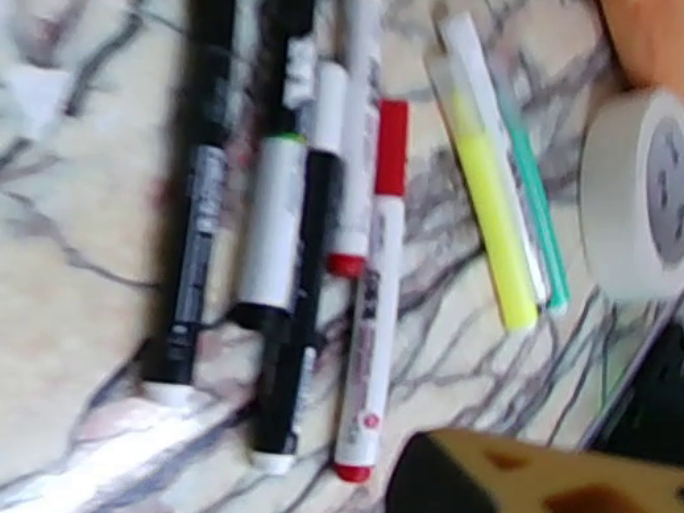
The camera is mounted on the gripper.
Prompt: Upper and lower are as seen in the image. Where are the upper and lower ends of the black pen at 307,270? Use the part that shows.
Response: 338,63 and 262,472

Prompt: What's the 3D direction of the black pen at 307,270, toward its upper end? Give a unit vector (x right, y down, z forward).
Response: x=0.15, y=-0.98, z=0.13

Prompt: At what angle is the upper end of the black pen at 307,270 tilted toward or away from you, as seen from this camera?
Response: away by 7 degrees

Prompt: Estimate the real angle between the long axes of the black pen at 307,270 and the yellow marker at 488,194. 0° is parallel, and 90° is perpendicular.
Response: 39 degrees

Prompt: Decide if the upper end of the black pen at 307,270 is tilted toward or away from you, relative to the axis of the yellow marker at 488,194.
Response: away

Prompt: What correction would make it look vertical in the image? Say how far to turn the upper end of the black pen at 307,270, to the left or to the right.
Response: turn it left by 10 degrees

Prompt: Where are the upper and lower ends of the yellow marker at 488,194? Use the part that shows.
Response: 441,58 and 526,330

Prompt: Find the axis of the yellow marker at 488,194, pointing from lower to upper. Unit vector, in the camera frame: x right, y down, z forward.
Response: x=-0.34, y=-0.89, z=-0.30

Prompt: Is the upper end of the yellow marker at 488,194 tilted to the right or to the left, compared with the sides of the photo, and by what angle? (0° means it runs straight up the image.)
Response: left by 17 degrees

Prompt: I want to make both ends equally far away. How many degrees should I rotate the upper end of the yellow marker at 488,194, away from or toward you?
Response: turn it away from me by 18 degrees

